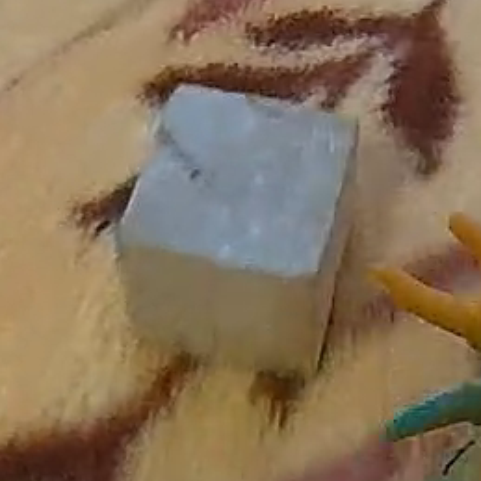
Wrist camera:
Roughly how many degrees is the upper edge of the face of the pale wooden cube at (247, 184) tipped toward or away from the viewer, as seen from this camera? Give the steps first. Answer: Normal (right, down, forward): (-0.07, -0.57, -0.82)
Result: Away by 38°.
